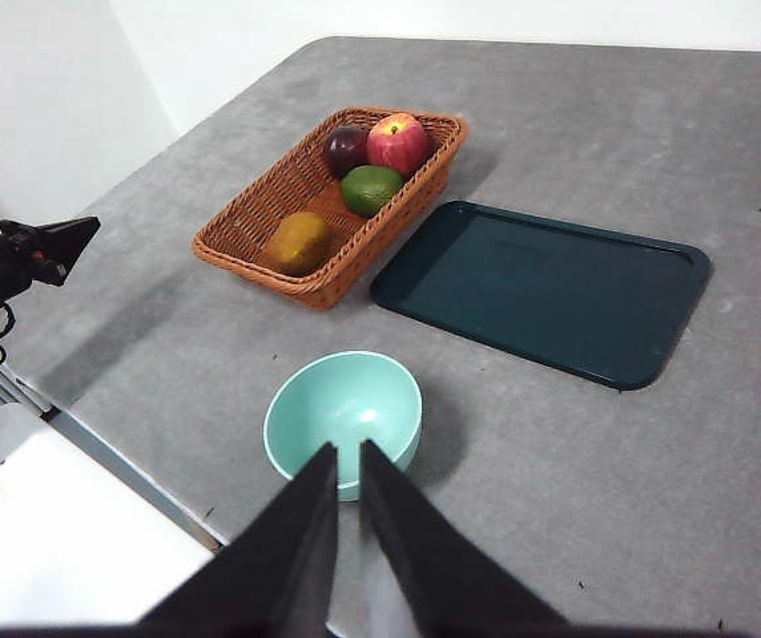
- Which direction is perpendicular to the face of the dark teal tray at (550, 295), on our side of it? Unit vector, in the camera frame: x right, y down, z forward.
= x=-0.23, y=-0.68, z=-0.70
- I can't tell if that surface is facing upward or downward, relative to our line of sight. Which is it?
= Upward.
